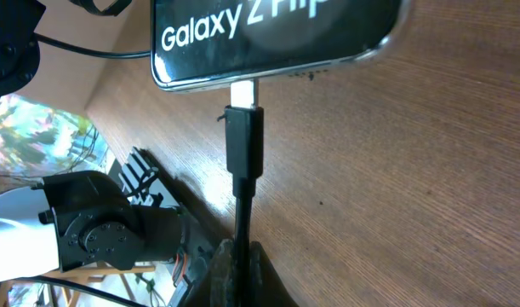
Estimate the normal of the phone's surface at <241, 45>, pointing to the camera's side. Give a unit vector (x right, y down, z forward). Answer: [-0.57, 0.05, -0.82]
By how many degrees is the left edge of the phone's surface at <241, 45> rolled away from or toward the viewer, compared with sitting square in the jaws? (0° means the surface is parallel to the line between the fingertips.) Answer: away by 38 degrees
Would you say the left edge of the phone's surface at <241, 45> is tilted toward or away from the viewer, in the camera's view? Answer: away
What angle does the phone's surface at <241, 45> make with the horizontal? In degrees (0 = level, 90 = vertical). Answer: 16 degrees
